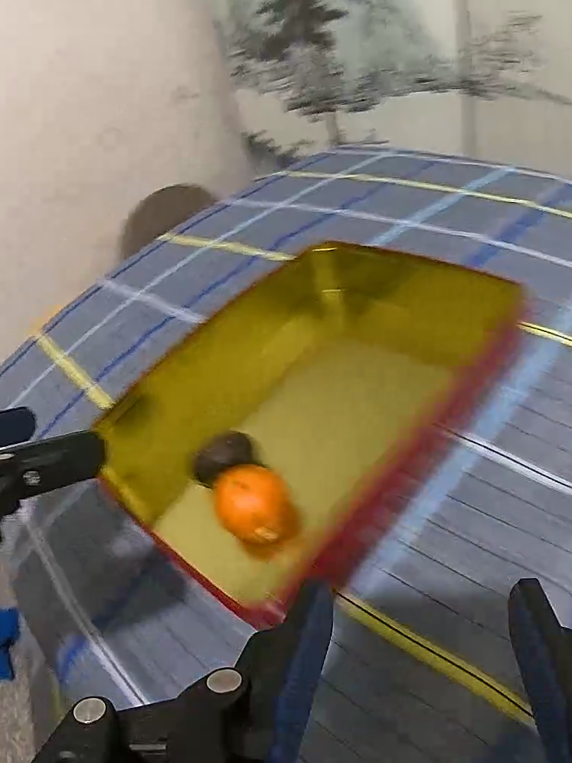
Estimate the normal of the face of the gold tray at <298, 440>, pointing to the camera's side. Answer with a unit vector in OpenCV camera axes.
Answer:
[-0.29, -0.71, -0.64]
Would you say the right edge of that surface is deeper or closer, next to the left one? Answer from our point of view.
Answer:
closer
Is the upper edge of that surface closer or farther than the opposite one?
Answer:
farther
